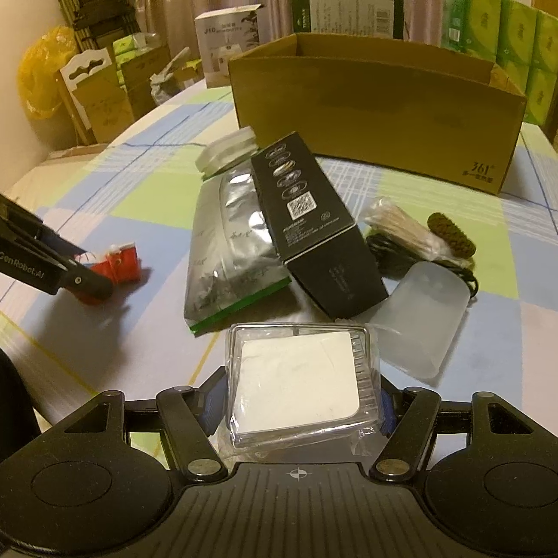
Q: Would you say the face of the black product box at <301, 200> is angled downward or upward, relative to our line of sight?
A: Up
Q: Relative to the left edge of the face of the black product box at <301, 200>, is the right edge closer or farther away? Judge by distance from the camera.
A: Closer
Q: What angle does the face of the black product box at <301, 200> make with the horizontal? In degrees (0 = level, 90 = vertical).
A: 23 degrees
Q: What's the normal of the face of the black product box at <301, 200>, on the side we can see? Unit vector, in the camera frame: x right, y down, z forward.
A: (-0.48, -0.51, -0.71)
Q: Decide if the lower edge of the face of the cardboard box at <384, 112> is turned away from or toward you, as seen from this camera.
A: Away
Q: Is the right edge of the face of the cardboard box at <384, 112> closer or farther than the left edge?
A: Closer
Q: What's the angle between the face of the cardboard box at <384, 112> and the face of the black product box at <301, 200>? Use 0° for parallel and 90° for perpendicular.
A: 80 degrees
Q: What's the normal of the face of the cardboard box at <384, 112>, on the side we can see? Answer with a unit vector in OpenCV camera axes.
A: (-0.38, 0.75, -0.54)
